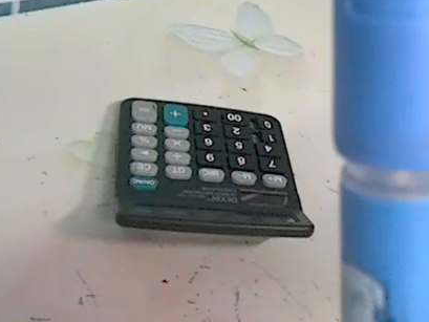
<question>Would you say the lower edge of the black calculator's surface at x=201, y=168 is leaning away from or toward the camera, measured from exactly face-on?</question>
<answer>toward</answer>
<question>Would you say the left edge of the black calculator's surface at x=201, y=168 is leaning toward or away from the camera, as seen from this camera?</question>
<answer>toward</answer>
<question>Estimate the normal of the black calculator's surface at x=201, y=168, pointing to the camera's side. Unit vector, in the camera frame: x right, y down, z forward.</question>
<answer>x=0.21, y=-0.77, z=-0.61</answer>
